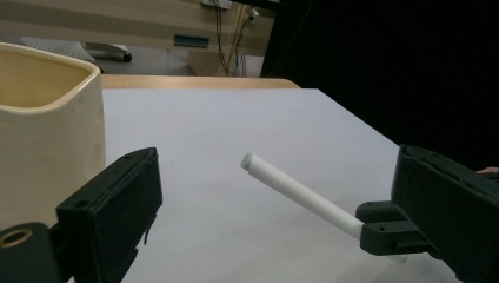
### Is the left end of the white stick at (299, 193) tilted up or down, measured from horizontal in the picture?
up

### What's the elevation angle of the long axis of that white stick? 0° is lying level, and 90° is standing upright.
18 deg

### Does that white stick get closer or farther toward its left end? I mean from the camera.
closer

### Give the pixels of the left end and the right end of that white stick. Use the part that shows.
(243, 159) and (363, 233)

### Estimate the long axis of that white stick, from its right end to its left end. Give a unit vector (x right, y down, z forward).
x=-0.82, y=-0.53, z=-0.21

